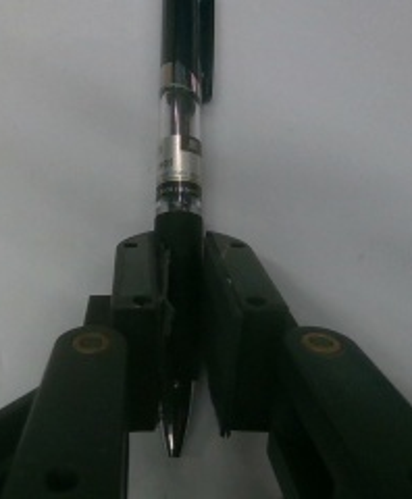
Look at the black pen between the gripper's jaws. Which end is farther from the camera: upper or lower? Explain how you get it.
Ends: lower (177,456); upper (185,0)
Axis, upper to lower (right, down, forward): (-0.01, 0.99, -0.17)
Result: Upper.
